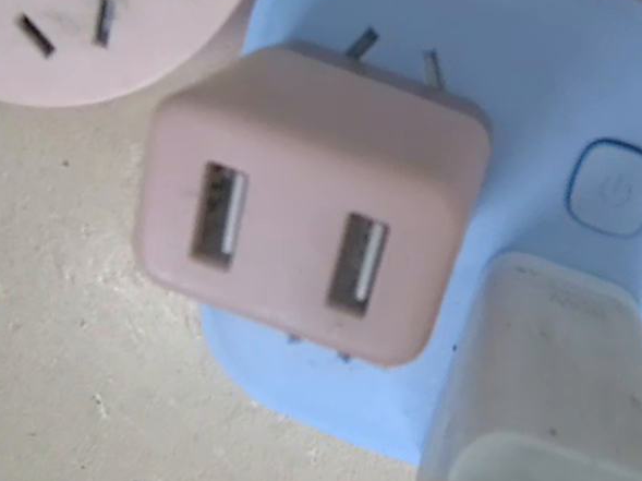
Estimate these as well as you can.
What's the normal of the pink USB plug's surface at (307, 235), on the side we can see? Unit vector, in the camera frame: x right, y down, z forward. [-0.25, 0.28, -0.93]
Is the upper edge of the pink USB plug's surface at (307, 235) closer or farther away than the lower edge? Closer
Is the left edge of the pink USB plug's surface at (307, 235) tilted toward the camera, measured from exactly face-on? No
